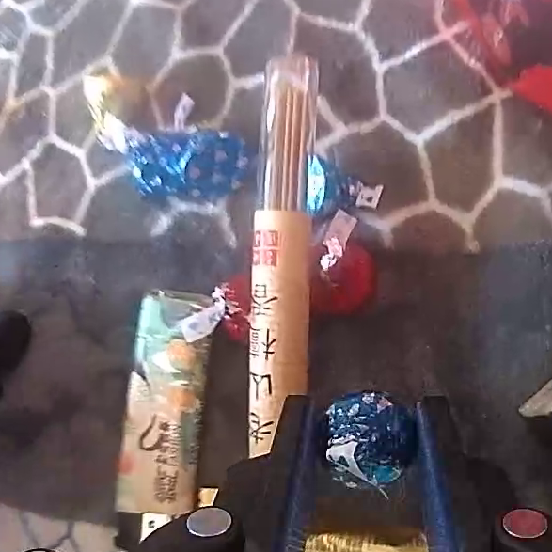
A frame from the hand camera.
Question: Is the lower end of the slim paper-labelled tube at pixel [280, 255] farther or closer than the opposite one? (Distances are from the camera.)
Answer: Closer.

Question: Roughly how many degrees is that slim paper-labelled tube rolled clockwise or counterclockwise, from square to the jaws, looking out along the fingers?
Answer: Clockwise by 1 degree.

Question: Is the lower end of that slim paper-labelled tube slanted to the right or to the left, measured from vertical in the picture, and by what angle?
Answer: To the left by 3 degrees.

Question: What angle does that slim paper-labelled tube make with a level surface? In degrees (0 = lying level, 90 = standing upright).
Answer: 0 degrees.

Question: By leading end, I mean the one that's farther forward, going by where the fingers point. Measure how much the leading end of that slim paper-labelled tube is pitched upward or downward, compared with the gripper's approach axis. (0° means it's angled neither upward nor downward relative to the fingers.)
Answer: Upward by 62 degrees.

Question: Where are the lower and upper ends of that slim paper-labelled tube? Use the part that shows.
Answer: [274, 457] and [294, 54]

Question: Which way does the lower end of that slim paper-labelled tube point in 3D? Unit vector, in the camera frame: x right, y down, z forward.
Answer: x=-0.05, y=0.98, z=-0.21

